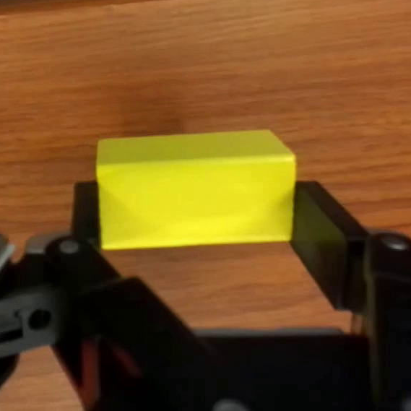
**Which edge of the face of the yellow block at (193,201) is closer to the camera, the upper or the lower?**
The upper edge

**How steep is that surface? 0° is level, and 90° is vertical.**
4 degrees

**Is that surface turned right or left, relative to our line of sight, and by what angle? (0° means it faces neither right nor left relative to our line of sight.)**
7 degrees right

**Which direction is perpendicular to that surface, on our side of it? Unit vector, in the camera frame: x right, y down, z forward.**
x=0.13, y=0.36, z=-0.92

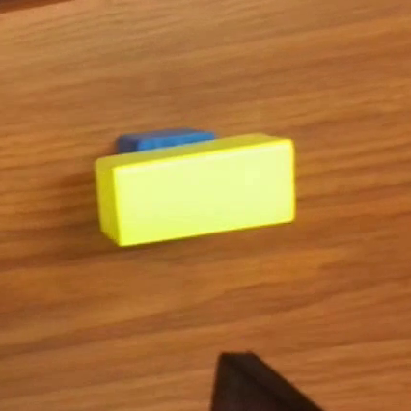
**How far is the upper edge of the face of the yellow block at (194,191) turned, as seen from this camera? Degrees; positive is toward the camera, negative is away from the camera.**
14

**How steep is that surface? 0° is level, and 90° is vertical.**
5 degrees

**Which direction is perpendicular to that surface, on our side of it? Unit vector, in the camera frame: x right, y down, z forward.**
x=0.34, y=0.25, z=-0.91

